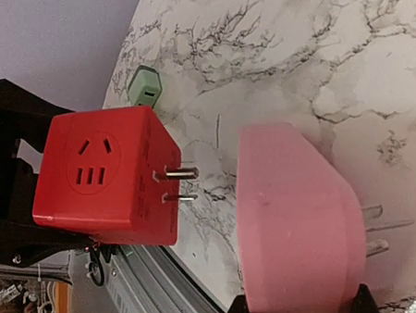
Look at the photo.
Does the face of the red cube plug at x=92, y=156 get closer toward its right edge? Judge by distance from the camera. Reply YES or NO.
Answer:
YES
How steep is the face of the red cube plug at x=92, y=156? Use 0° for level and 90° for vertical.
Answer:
42°
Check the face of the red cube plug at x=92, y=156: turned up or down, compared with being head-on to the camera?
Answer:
up
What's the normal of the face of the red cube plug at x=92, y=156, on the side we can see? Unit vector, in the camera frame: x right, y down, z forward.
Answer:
x=-0.22, y=-0.38, z=-0.90
